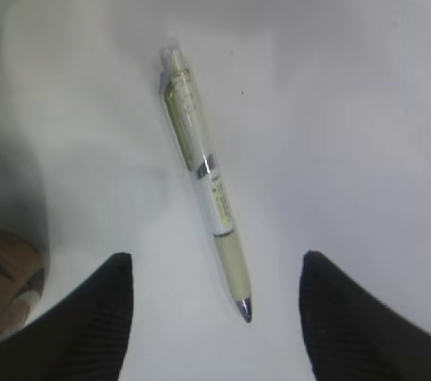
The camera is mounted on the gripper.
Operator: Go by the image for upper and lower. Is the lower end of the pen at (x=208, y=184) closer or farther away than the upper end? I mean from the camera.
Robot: farther away
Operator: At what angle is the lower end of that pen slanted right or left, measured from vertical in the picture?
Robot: right by 18 deg
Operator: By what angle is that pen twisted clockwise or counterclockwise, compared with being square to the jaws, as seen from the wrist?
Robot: counterclockwise by 19 deg
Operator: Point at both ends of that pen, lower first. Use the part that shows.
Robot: (x=254, y=321) and (x=163, y=48)
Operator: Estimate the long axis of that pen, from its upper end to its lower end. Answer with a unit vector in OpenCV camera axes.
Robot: [0.31, 0.93, 0.22]
